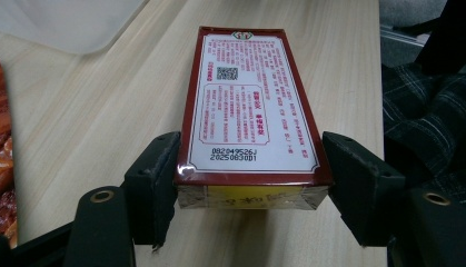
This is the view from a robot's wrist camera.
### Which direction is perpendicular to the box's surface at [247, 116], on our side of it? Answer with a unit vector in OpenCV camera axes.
[0.05, -0.68, -0.74]

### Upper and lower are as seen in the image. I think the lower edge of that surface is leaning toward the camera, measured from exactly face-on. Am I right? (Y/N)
Y

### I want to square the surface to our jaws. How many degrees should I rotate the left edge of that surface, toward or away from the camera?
turn it 2° away from the camera

